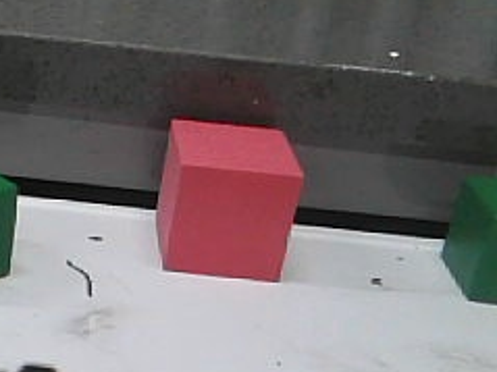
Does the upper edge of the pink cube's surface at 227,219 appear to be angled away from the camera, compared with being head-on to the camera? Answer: no
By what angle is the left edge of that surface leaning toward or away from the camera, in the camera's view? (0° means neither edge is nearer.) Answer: toward by 7°
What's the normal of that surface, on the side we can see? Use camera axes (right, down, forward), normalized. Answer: x=0.13, y=0.44, z=-0.89
